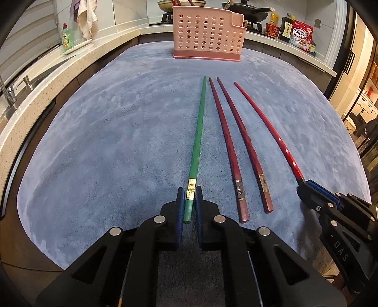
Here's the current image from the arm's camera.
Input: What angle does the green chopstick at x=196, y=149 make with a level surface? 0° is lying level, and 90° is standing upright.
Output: 0 deg
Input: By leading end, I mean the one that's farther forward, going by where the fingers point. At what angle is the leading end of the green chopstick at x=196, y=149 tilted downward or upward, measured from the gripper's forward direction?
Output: 41 deg upward
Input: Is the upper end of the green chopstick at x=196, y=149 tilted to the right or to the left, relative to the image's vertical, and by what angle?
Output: 7 deg to the right
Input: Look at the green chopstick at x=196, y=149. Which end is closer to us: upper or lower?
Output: the lower end
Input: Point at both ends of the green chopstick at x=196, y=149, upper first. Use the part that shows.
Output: x=205, y=75 and x=186, y=223
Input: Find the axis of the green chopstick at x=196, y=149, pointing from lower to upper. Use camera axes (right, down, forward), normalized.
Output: (0.14, -0.82, 0.55)
